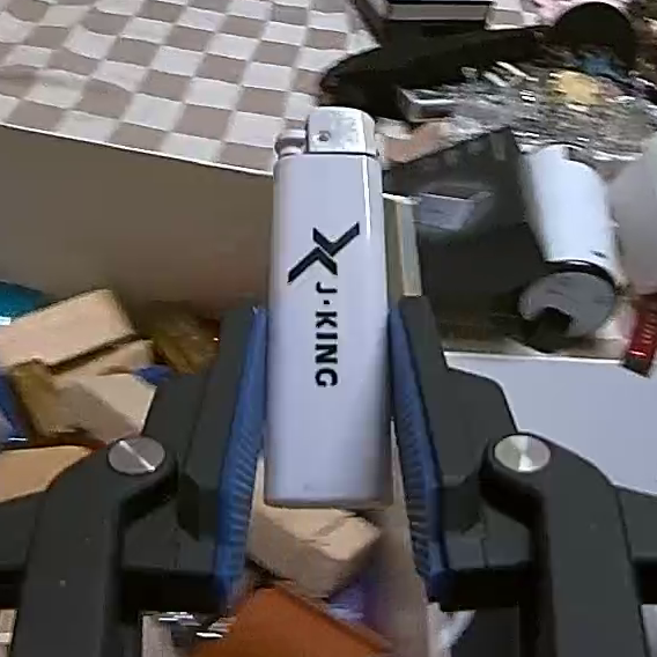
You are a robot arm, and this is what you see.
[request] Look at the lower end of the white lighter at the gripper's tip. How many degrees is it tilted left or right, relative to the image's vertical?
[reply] left by 2 degrees
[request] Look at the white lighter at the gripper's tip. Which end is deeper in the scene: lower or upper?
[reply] upper
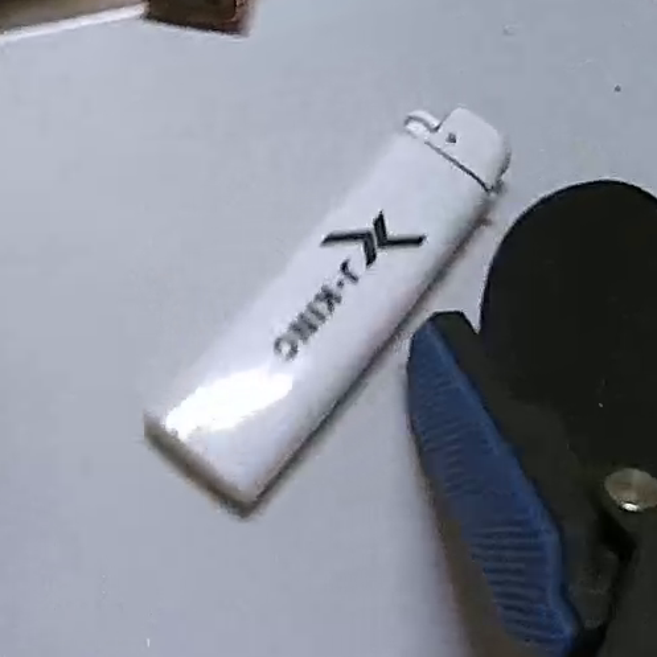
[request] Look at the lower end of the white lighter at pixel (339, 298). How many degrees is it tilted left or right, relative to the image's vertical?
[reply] left by 39 degrees
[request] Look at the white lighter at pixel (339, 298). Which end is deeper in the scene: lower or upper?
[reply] upper
